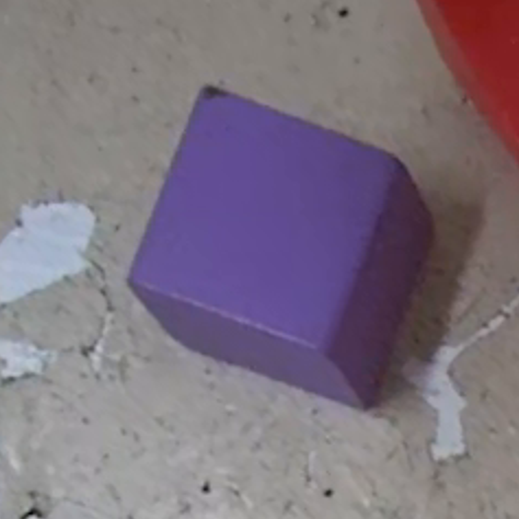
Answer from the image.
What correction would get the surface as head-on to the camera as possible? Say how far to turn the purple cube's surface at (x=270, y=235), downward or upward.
Turn it 33° down
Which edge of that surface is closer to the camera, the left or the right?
Right
